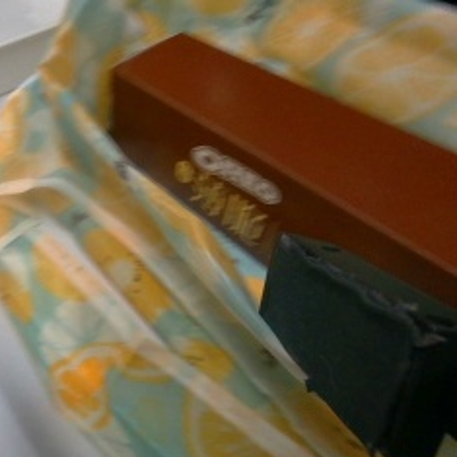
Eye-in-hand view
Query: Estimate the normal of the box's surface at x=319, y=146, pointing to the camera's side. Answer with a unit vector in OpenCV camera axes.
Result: (0.19, -0.63, -0.75)
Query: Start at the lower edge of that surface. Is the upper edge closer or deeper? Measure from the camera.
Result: Deeper
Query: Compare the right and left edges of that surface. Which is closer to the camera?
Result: Left
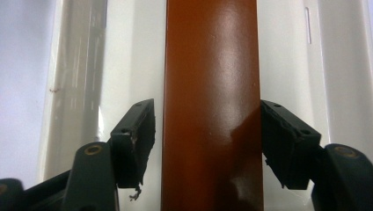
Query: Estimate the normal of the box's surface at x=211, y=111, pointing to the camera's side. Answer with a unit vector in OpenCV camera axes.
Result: (0.06, -0.10, -0.99)
